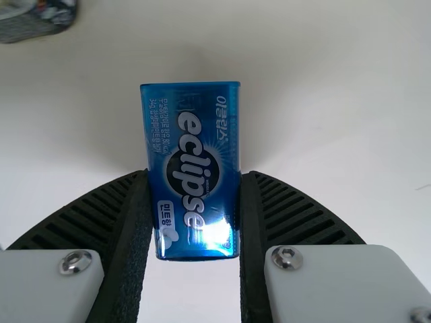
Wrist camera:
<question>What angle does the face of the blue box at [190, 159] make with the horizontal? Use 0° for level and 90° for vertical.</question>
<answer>4°</answer>
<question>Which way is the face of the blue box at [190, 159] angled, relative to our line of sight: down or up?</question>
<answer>down</answer>
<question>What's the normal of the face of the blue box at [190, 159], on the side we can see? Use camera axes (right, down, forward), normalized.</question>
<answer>x=0.01, y=0.23, z=-0.97</answer>
